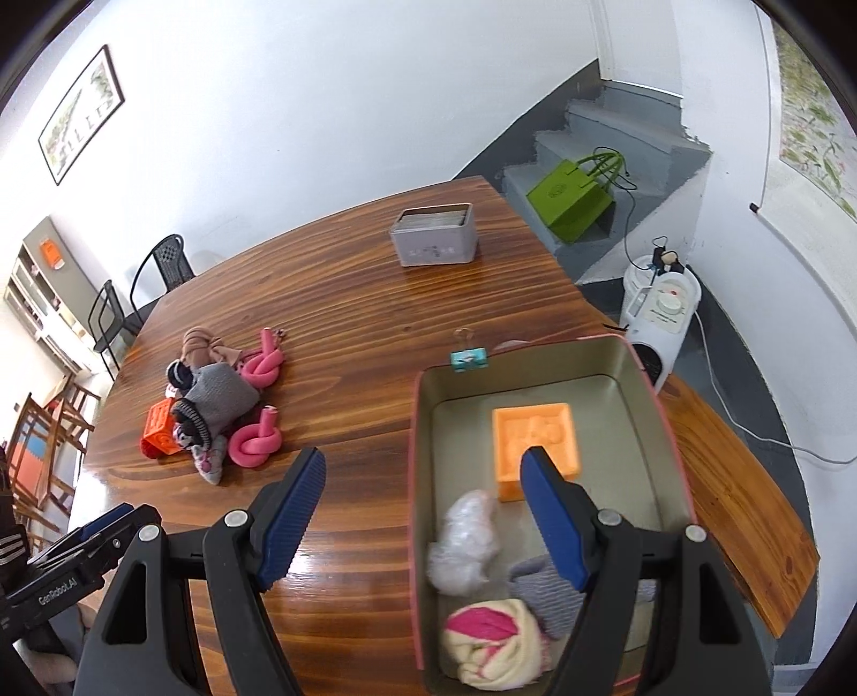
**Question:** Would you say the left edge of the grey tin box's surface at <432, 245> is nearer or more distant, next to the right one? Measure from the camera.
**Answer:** More distant.

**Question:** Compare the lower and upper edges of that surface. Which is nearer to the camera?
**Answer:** The upper edge.

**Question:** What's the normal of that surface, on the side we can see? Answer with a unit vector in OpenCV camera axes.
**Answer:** (-0.23, 0.74, -0.63)

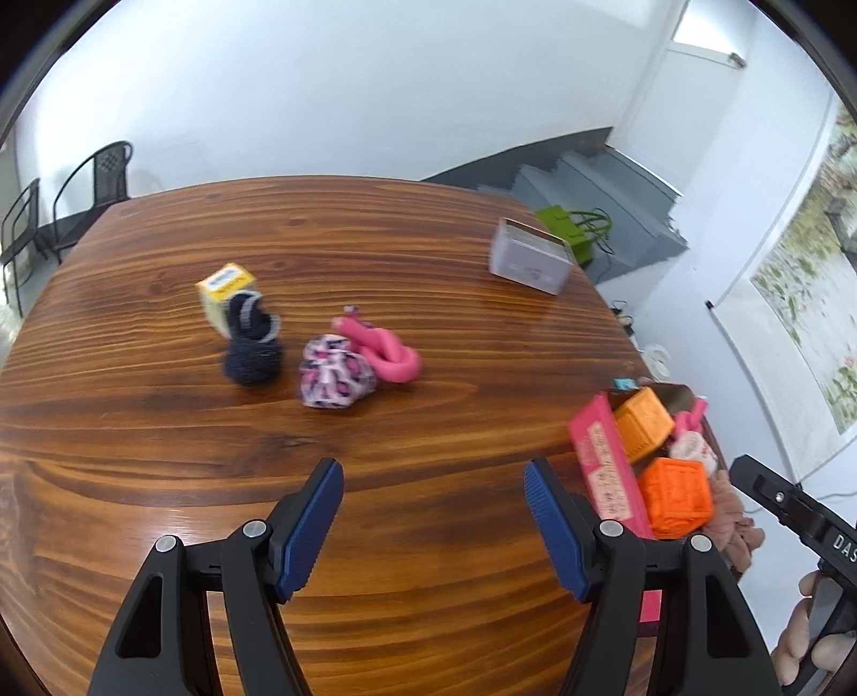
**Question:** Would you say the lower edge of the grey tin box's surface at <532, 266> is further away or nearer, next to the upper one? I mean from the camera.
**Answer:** Further away.

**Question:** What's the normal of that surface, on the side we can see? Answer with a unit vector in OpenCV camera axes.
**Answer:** (-0.15, 0.69, -0.71)

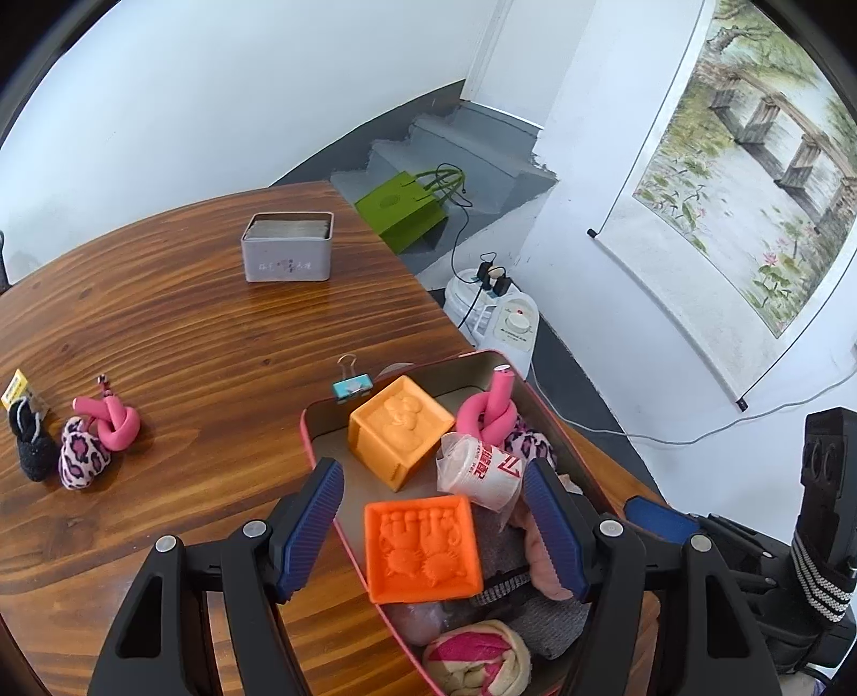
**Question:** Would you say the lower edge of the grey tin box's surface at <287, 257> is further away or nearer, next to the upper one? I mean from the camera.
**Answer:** Further away.

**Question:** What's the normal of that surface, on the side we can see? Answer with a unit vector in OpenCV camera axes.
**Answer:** (0.19, 0.72, -0.67)

